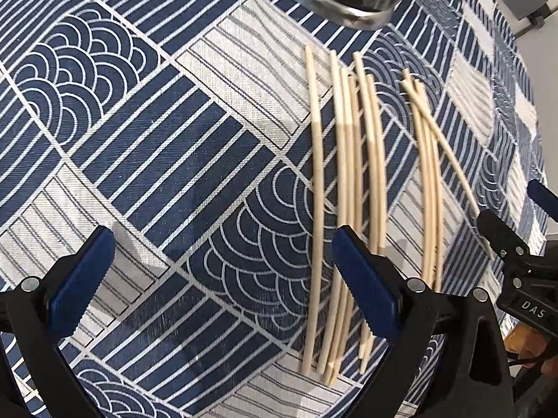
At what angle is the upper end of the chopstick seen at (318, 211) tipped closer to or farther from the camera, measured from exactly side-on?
3° closer to the camera

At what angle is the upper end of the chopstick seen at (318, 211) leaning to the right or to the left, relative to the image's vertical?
1° to the right

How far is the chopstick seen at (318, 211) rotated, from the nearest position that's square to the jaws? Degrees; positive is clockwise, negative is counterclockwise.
1

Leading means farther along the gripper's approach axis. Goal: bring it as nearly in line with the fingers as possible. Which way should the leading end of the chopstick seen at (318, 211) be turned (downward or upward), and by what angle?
turn it 64° downward

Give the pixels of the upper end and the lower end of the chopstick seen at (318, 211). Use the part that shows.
(307, 44) and (304, 374)

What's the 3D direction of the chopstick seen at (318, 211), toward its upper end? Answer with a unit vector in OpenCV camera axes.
x=0.00, y=-1.00, z=-0.03

